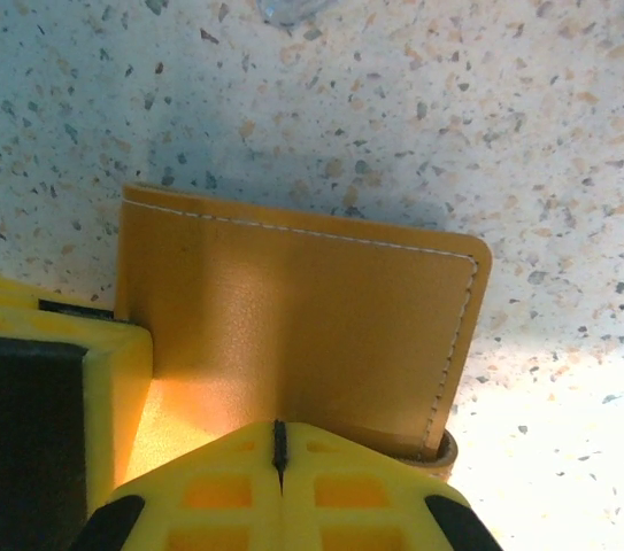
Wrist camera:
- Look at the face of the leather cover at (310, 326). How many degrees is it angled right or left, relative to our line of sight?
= Left by 4°
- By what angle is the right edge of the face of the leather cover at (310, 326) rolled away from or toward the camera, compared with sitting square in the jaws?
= Toward the camera by 8°
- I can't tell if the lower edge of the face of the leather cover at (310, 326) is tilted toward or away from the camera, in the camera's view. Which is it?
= Away from the camera
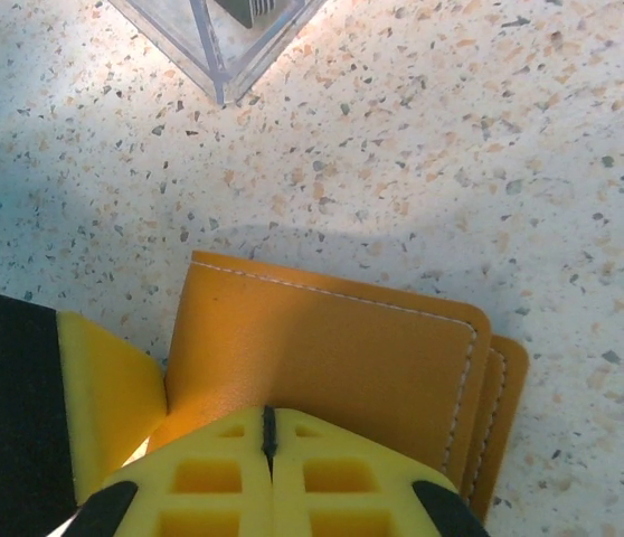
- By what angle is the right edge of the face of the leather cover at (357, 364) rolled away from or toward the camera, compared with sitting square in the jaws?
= Toward the camera by 18°
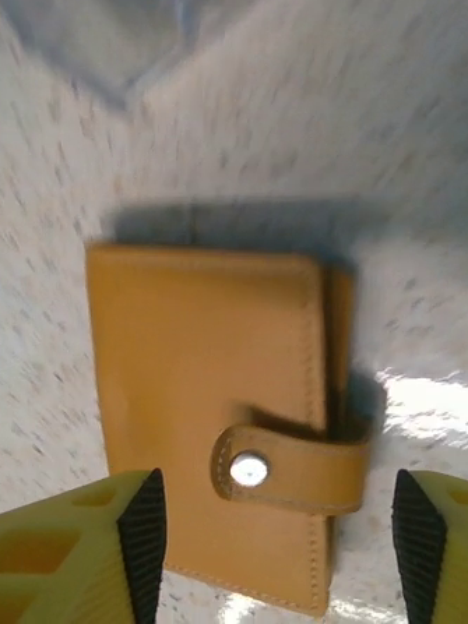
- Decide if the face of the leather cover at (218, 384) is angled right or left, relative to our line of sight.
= Left
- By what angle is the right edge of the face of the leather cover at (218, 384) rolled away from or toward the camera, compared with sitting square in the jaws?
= Toward the camera by 24°
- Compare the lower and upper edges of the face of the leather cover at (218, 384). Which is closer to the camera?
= The upper edge
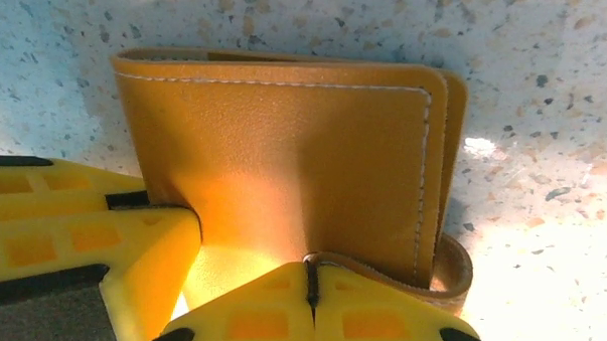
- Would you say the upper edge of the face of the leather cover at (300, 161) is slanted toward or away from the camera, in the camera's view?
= Toward the camera
